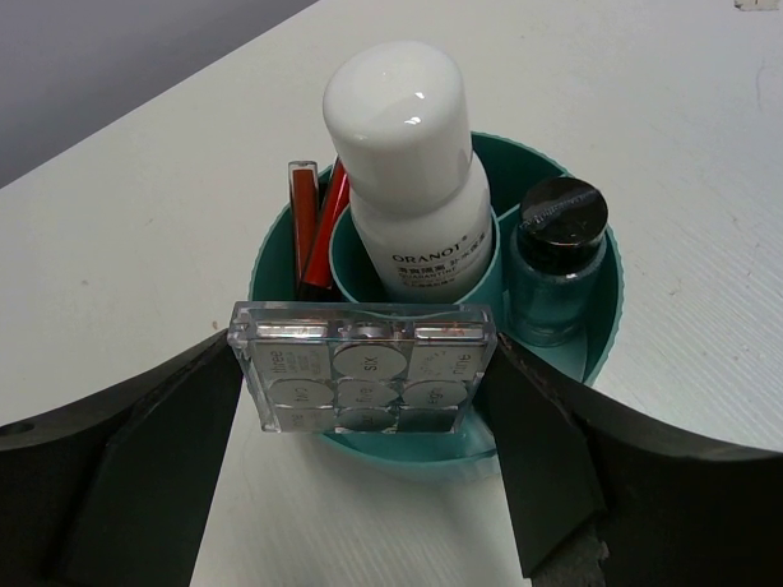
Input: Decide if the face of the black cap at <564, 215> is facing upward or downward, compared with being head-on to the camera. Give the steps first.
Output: Normal (right, down, forward): x=-0.21, y=-0.38, z=-0.90
Result: Up
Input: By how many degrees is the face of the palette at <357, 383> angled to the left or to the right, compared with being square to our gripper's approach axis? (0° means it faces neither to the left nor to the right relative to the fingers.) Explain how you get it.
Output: Normal (right, down, forward): x=0.02, y=0.77, z=-0.64
Fingers: x=0.00, y=-0.78, z=0.62
Result: 1 degree right
